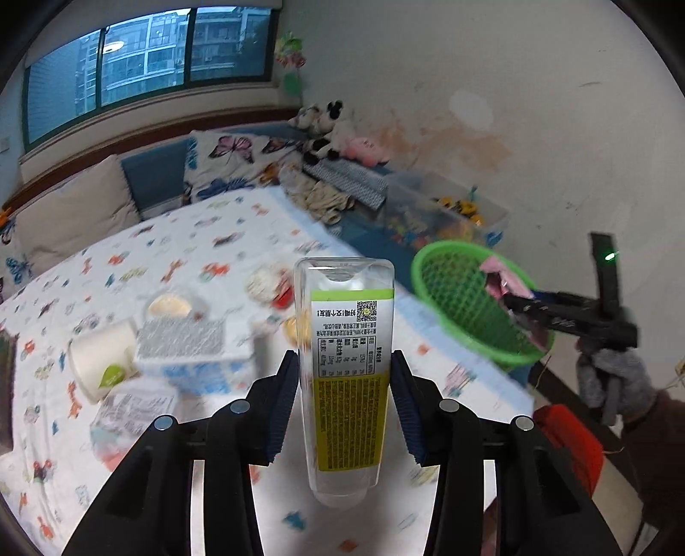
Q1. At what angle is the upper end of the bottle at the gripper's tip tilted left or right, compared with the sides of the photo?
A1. 0°.

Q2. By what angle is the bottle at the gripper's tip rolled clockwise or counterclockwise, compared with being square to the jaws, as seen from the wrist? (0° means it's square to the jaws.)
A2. 0°.

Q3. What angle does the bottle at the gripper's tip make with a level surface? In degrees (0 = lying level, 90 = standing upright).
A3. 51°.

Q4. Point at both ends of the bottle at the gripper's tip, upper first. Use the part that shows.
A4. [344, 257] and [343, 507]

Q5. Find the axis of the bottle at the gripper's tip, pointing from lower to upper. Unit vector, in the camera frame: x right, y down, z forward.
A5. x=0.00, y=-1.00, z=-0.02

